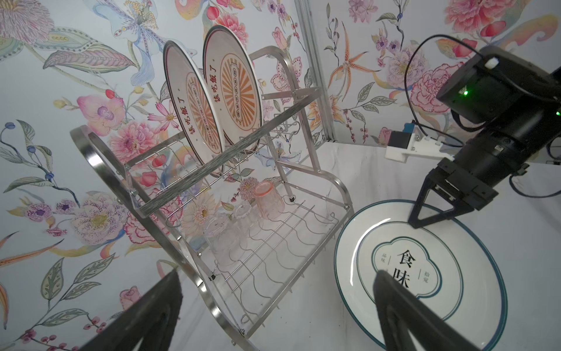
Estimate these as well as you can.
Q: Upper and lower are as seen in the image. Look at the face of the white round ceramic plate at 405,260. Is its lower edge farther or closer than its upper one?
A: closer
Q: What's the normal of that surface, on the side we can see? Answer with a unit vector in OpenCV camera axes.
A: (-0.25, -0.57, -0.78)
